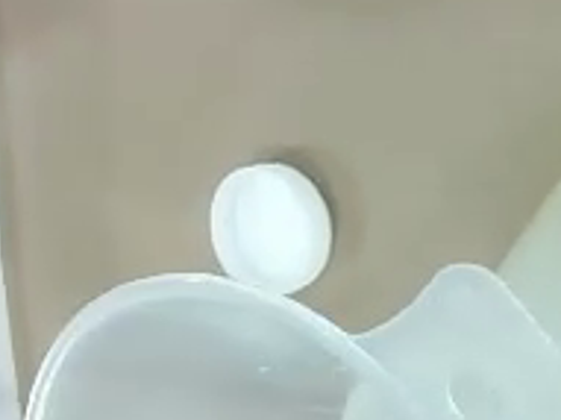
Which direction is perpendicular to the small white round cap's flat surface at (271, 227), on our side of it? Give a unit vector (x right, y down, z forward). x=-0.56, y=0.25, z=-0.79
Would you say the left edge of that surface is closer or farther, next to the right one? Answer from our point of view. farther
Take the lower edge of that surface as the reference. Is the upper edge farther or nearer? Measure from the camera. nearer
